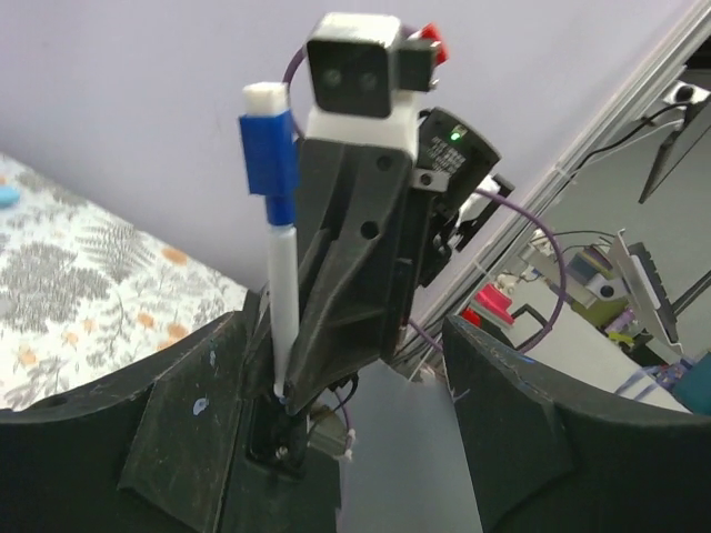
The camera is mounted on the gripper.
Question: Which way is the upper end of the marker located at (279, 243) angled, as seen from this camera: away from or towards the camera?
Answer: towards the camera

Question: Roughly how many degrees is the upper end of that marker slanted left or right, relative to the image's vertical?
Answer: left by 4 degrees

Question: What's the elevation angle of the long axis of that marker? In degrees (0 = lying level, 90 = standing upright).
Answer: 55 degrees

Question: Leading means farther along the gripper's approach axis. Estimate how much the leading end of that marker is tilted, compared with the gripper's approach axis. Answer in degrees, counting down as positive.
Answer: -68

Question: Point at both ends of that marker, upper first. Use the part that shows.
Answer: (269, 82) and (290, 397)

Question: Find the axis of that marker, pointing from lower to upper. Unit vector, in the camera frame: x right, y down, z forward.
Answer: (0.02, -0.88, -0.47)

